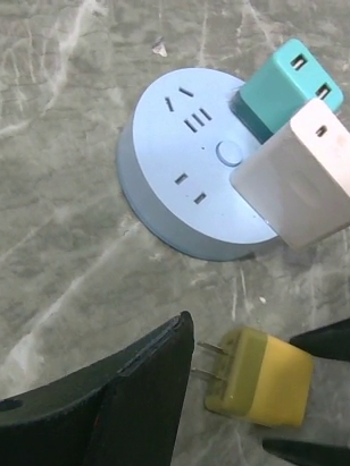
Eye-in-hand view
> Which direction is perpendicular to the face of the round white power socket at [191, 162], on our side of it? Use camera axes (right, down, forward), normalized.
x=0.34, y=-0.32, z=-0.89
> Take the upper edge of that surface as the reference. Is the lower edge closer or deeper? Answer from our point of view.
Closer
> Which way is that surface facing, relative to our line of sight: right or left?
Right
